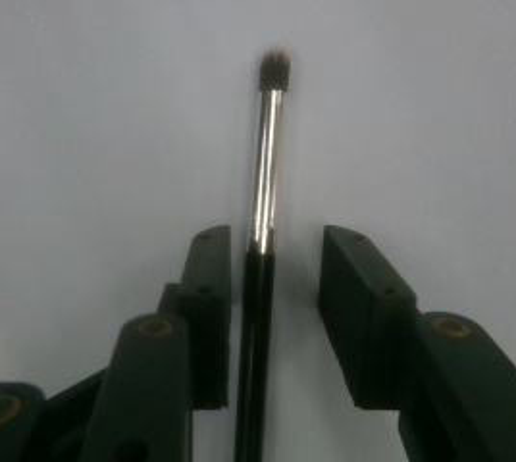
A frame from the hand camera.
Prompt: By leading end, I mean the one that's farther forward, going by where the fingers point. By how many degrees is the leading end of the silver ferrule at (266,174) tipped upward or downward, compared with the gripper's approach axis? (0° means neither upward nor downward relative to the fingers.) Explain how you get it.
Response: Ends: upper (273,90); lower (260,253)
Axis, lower to upper (right, down, forward): (0.08, -1.00, 0.01)
Fingers: (-0.05, -0.29, 0.95)
Result: 72° upward

